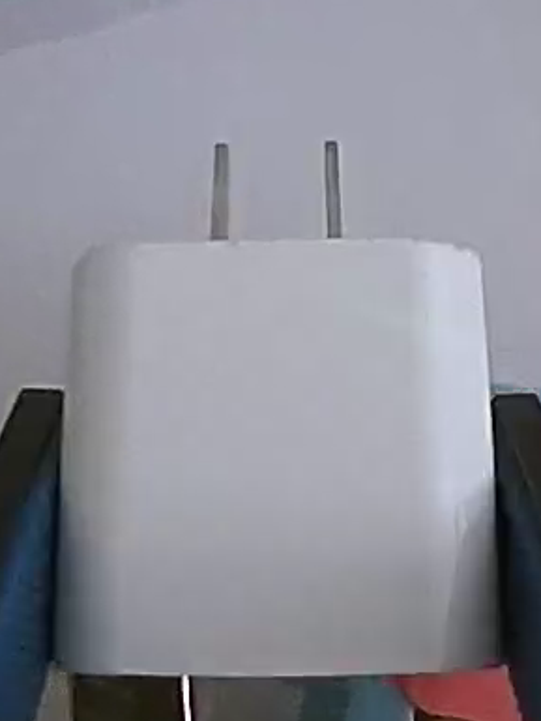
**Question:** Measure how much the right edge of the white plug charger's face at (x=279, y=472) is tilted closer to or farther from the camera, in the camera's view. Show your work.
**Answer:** Normal (right, down, forward): (-0.03, -0.24, -0.97)
Result: 2 degrees closer.

